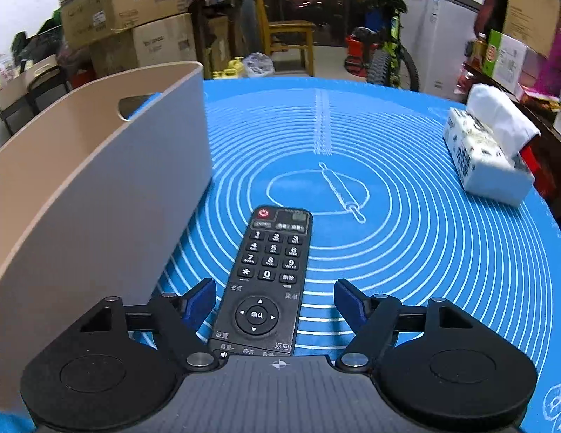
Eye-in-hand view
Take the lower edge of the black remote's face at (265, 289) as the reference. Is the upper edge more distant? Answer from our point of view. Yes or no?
yes
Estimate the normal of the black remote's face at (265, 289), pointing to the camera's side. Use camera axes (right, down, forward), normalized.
[-0.01, -0.72, -0.70]
